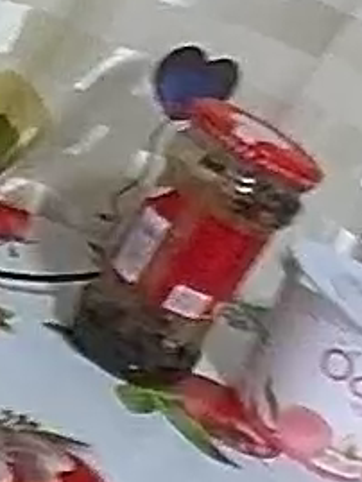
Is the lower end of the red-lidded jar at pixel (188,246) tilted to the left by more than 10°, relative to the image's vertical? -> yep
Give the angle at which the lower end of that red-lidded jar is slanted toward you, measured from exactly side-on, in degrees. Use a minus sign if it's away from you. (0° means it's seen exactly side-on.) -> -17
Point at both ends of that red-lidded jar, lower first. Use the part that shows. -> (108,370) and (269,125)
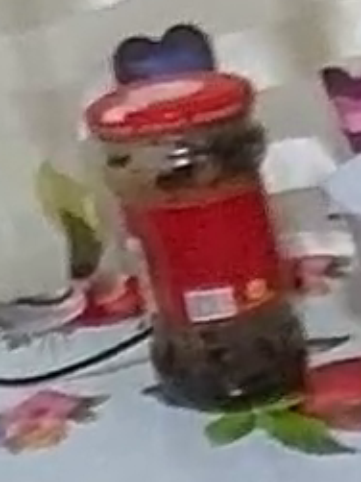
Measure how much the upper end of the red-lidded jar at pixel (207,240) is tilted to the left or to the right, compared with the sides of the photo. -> to the left by 14°
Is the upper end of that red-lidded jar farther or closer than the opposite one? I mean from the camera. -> closer
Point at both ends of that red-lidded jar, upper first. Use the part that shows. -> (164,76) and (245,406)
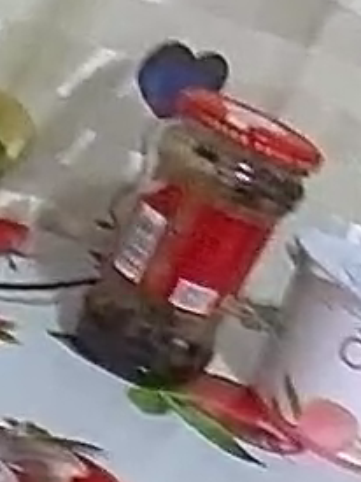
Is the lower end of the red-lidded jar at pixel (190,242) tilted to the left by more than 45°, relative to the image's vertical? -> nope
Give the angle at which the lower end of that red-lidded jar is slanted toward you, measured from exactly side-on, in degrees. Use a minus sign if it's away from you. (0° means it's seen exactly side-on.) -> -16
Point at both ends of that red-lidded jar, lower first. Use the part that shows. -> (125,377) and (255,109)
